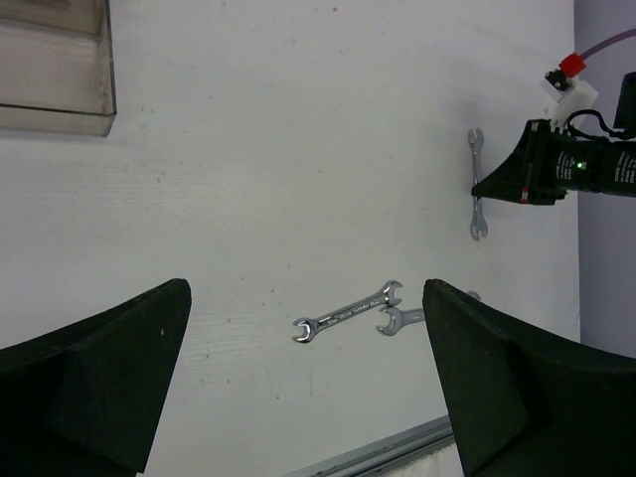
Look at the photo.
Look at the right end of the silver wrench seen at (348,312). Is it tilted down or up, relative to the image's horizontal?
up
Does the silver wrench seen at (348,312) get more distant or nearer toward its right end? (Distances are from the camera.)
more distant
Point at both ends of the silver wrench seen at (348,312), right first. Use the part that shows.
(403,288) and (292,335)
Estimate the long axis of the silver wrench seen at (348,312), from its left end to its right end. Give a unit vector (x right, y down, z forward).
[0.83, -0.24, 0.50]
